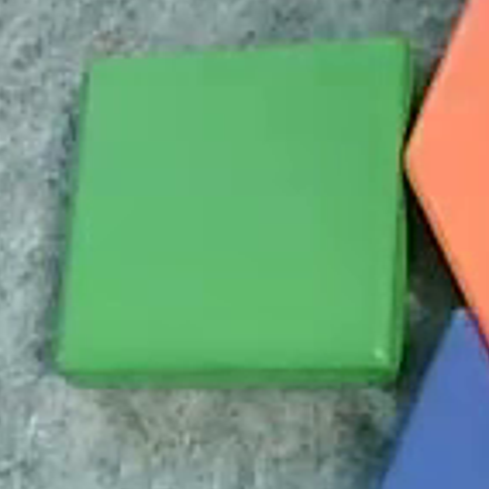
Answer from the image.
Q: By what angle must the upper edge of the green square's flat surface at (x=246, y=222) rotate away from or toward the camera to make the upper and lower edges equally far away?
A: Turn it toward the camera by 24 degrees
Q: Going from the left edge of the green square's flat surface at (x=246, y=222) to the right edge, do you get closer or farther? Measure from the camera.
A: Closer
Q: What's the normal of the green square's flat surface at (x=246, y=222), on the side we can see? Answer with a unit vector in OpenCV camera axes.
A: [-0.32, -0.37, -0.87]
